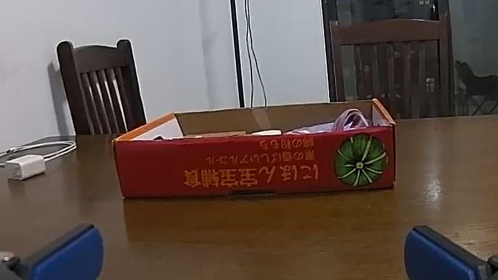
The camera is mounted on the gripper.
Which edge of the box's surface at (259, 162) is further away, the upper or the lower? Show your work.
Normal (right, down, forward): x=-0.17, y=0.24, z=-0.95
Result: Lower
